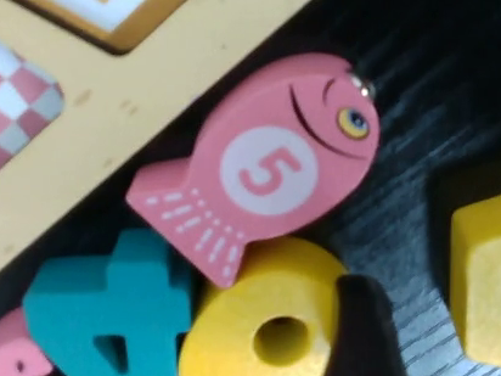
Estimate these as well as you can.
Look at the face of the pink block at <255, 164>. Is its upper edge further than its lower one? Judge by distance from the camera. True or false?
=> False.
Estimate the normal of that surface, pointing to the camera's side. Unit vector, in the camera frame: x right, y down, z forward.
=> x=-0.07, y=0.42, z=-0.90
